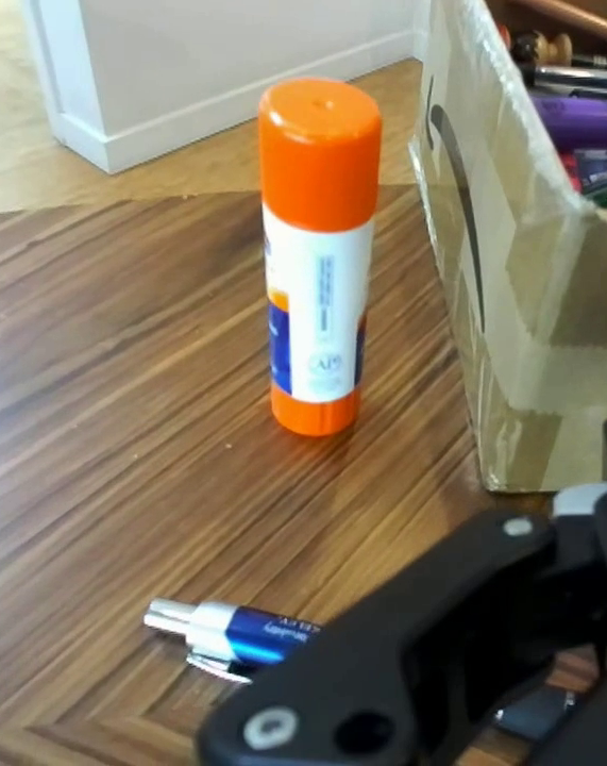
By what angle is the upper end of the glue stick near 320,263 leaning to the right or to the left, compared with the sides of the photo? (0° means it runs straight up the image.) 3° right
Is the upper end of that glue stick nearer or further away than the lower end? Nearer
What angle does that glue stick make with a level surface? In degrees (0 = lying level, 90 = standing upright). 89°
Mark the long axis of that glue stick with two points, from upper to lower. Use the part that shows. 331,81 and 310,435
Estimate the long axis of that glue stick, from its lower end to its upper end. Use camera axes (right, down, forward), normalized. [0.03, -0.67, -0.74]
